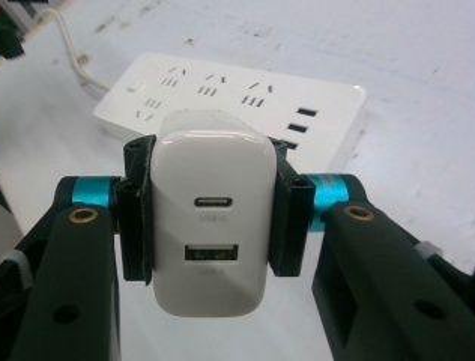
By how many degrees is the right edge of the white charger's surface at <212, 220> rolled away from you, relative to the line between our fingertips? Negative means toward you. -3
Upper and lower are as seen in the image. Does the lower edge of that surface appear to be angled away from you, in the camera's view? Yep.
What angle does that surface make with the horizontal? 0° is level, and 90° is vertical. 52 degrees.
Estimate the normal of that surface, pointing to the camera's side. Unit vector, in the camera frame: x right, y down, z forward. x=0.14, y=0.28, z=-0.95
